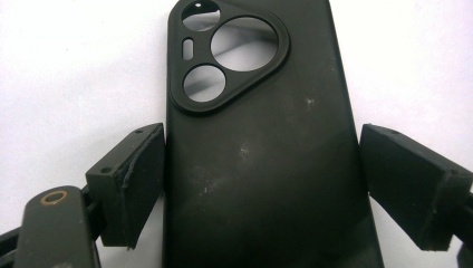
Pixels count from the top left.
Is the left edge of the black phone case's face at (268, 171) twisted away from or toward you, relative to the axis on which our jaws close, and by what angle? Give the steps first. Normal (right, down, forward): [-0.03, -0.25, -0.97]
Line between the fingertips: [1.00, 0.00, 0.00]
Result: away by 2°
